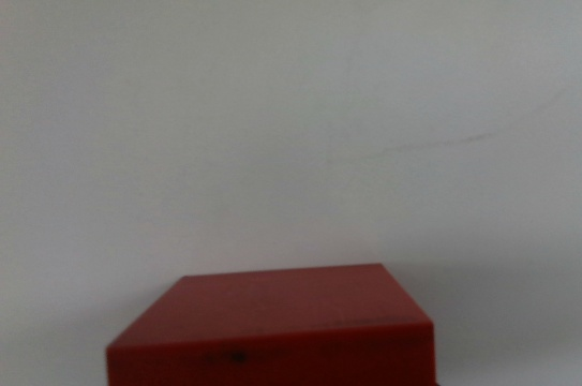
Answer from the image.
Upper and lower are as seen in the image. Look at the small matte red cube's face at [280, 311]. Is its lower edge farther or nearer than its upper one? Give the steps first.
Normal (right, down, forward): (-0.06, -1.00, -0.06)
Result: Nearer.
